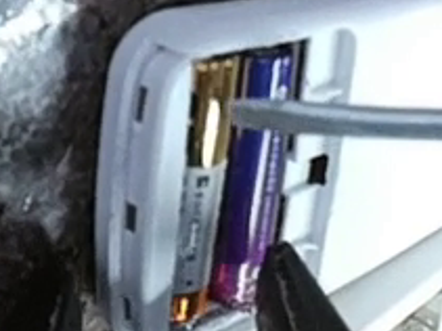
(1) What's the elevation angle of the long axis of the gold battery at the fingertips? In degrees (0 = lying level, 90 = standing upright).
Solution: 1°
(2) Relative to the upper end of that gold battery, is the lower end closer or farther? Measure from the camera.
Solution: farther
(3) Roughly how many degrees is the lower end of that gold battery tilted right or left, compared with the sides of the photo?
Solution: 6° left
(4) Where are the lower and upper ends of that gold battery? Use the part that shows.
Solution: 186,327 and 216,55
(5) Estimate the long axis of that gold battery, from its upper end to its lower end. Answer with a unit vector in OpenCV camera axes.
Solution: (-0.10, 0.89, 0.44)
